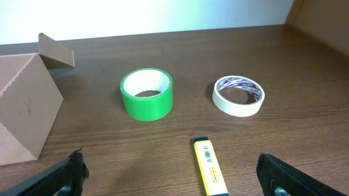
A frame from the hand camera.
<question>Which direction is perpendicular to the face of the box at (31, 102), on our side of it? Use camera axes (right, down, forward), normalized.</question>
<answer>x=0.98, y=-0.10, z=0.14</answer>
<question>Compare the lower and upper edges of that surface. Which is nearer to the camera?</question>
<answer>The lower edge.</answer>
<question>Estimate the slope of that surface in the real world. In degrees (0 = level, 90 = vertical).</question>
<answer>89 degrees.</answer>
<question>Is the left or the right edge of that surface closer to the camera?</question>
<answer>The left edge.</answer>
